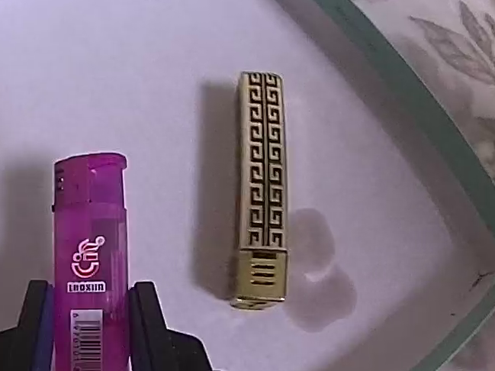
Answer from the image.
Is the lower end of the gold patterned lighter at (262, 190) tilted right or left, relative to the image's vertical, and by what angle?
1° right
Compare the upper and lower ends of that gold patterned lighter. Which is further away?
upper
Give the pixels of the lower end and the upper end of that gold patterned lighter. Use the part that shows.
(259, 309) and (256, 71)
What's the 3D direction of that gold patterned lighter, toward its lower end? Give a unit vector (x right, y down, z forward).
(0.01, 0.94, -0.33)
